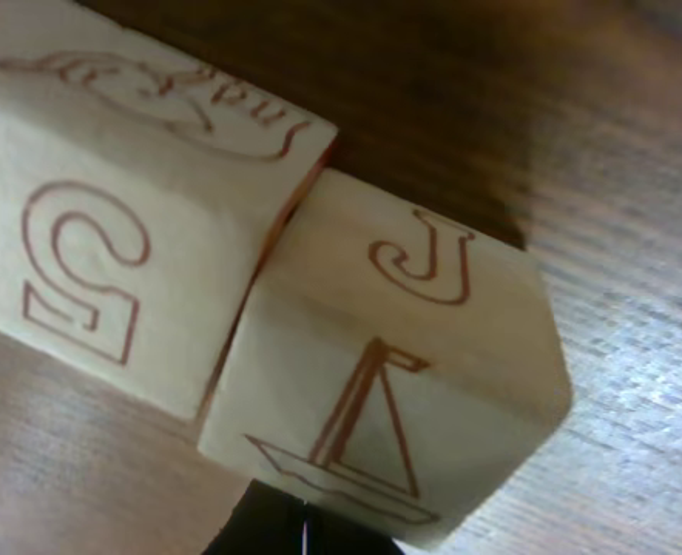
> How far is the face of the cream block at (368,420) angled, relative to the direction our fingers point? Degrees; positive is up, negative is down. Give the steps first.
Normal (right, down, forward): x=-0.17, y=0.52, z=-0.84
Fingers: x=-0.06, y=-0.42, z=0.91
Result: -8
